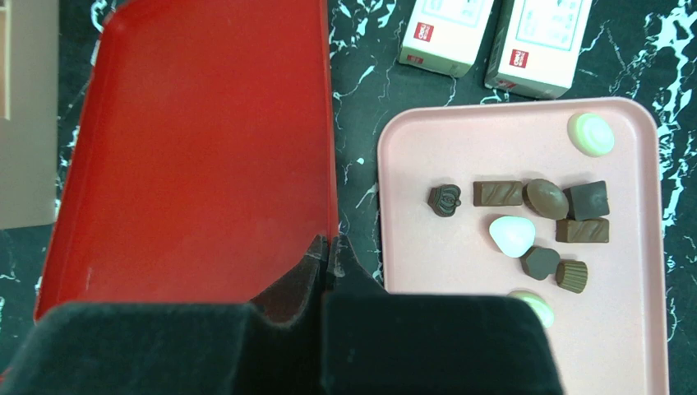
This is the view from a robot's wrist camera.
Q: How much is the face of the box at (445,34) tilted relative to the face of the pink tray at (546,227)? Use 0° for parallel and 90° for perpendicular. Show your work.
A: Normal (right, down, forward): x=-0.06, y=0.02, z=-1.00
Other normal: x=-0.04, y=0.02, z=-1.00
Result: 1°
